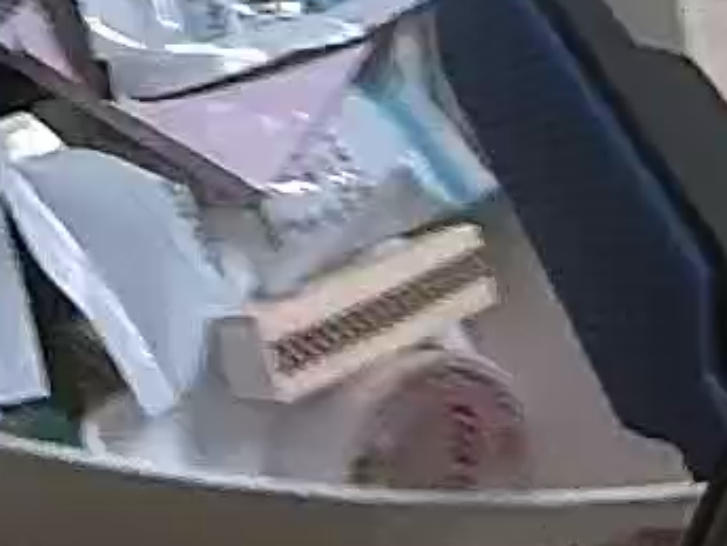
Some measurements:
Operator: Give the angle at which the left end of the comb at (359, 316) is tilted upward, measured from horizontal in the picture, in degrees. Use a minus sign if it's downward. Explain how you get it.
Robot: Ends: left (223, 380); right (492, 245)
Result: -27
